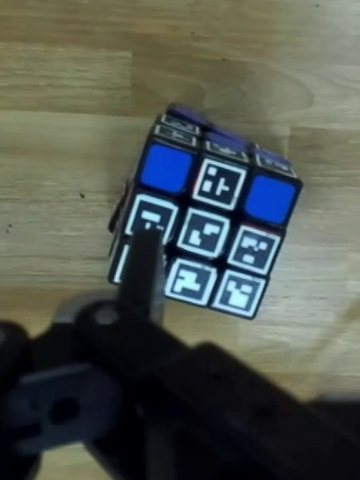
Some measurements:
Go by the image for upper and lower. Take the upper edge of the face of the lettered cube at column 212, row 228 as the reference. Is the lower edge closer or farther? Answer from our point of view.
farther
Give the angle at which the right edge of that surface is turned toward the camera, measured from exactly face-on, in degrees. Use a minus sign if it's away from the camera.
-3
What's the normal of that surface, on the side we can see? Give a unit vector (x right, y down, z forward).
x=0.00, y=0.37, z=-0.93
